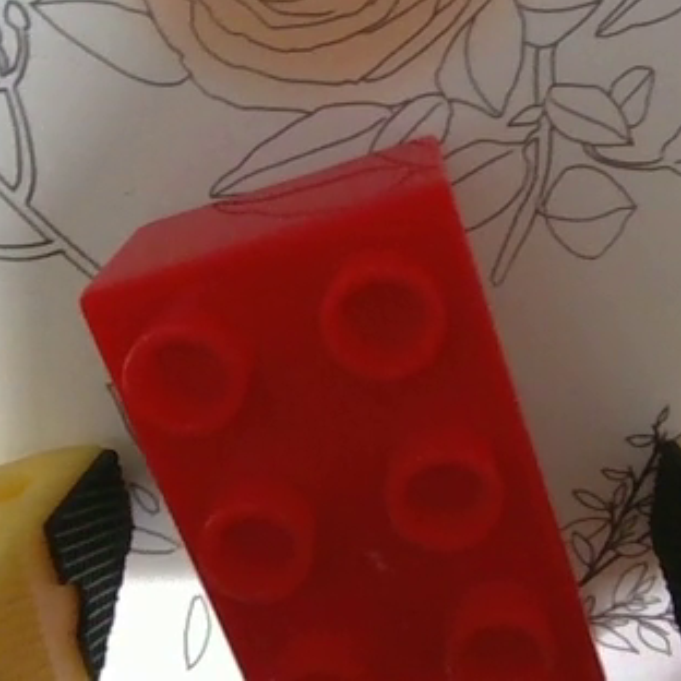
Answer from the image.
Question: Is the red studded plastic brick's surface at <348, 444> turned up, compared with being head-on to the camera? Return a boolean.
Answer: false

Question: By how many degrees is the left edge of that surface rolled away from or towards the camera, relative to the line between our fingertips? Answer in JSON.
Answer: {"direction": "away", "degrees": 1}

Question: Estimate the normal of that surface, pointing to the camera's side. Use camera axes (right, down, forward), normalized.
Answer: (-0.05, 0.42, -0.91)

